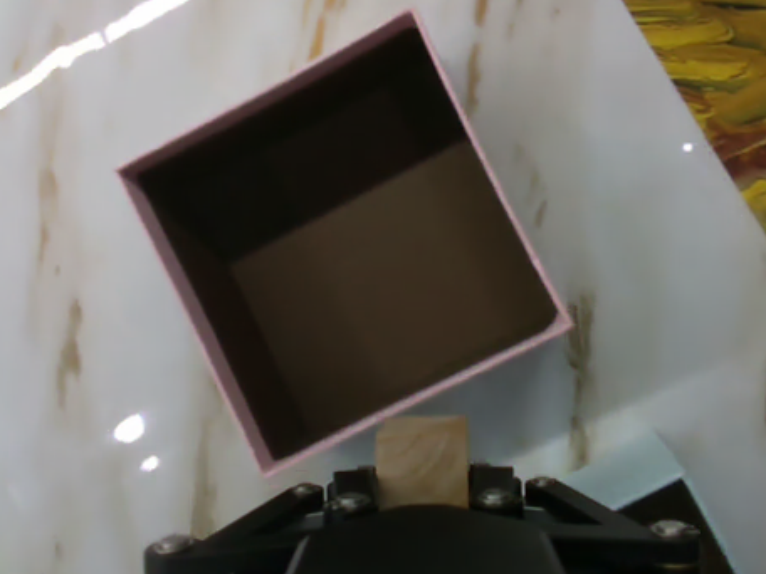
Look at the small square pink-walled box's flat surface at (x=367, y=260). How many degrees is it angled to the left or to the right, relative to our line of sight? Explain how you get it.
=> Normal (right, down, forward): [-0.17, 0.03, -0.98]
Result: To the left by 11 degrees.
